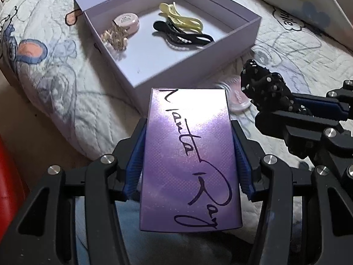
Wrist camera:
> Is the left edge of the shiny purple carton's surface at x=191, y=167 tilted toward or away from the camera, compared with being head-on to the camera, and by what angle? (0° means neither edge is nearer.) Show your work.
Normal (right, down, forward): [0.00, -0.44, -0.90]
Result: 4 degrees toward the camera
